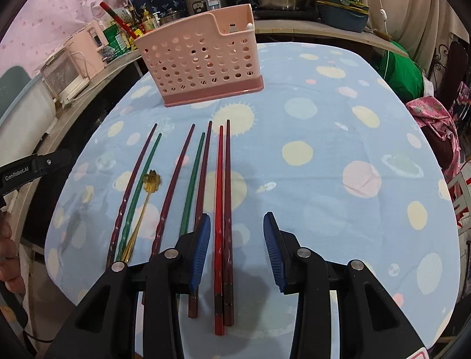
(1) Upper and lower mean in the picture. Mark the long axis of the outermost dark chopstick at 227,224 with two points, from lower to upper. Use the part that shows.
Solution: 229,326 and 228,119
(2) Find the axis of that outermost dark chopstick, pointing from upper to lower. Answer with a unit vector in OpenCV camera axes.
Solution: [0.02, 0.84, -0.54]
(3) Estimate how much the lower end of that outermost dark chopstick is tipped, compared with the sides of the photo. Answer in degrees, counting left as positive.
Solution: 0
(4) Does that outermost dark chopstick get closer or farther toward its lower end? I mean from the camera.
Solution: closer
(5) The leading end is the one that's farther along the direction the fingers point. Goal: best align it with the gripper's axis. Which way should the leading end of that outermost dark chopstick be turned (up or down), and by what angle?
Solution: turn it 41 degrees down
